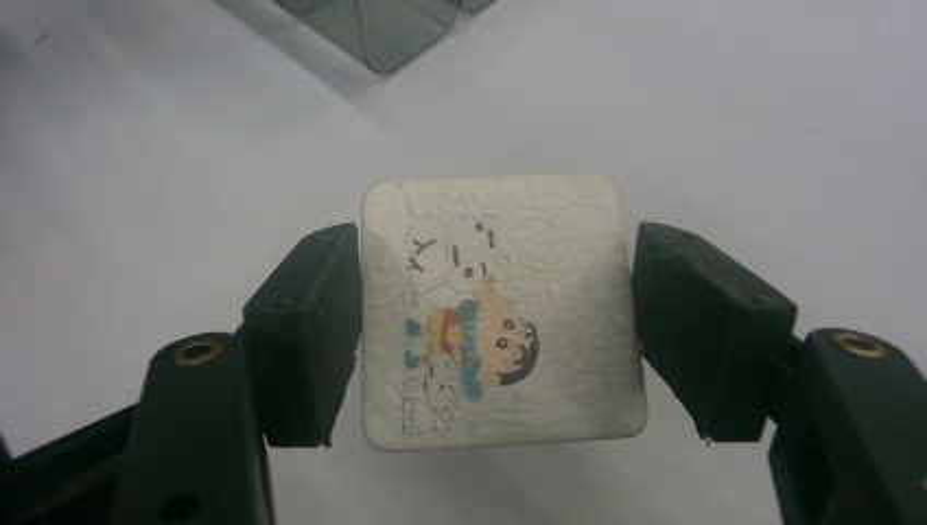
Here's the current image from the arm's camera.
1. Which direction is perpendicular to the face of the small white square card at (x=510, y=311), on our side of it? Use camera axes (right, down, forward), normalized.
[0.01, -0.24, -0.97]
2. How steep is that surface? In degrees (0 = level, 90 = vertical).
14 degrees.
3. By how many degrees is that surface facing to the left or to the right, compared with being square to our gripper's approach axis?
0 degrees.
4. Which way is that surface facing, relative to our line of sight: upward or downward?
Up.
